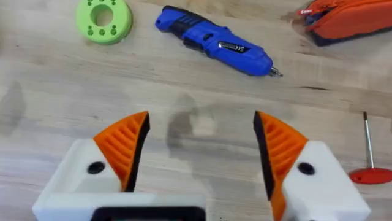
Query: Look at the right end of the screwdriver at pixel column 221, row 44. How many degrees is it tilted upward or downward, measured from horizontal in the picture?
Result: downward by 28 degrees
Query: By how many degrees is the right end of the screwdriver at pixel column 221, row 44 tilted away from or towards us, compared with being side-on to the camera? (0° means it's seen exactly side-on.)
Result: towards us by 4 degrees
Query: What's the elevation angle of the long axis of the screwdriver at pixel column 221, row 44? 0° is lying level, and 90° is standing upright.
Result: 2 degrees
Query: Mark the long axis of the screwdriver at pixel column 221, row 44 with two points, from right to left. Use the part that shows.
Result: column 282, row 76 and column 159, row 12
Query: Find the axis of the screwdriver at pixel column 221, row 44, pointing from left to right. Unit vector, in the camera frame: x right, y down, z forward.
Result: [0.88, 0.47, -0.02]
